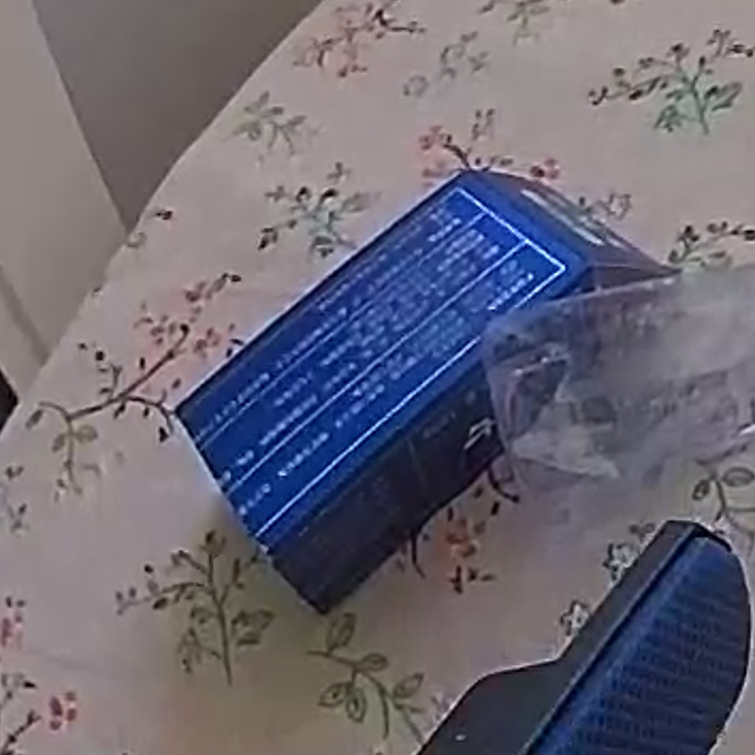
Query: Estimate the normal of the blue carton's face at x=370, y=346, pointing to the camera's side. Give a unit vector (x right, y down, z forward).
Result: x=-0.30, y=-0.63, z=-0.72
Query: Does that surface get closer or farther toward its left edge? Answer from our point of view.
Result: Farther.
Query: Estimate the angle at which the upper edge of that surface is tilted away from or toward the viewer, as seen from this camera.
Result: Away from the viewer by 43 degrees.
